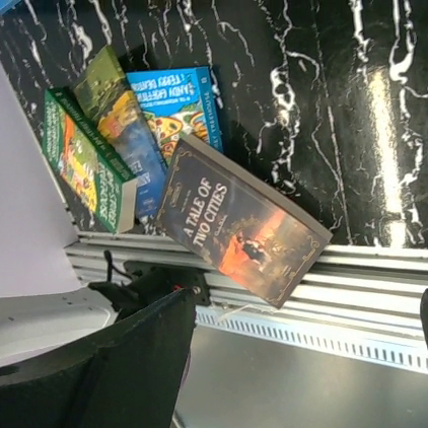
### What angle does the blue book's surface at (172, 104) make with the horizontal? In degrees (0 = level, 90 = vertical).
2 degrees

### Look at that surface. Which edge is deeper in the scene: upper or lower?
lower

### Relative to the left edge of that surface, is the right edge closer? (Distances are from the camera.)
yes

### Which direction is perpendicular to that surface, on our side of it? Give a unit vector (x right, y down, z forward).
x=-0.63, y=0.40, z=-0.67

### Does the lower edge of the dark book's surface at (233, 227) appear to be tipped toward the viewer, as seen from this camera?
no

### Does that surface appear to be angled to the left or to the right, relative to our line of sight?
left

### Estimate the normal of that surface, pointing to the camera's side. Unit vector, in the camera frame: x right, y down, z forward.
x=-0.53, y=0.45, z=-0.72

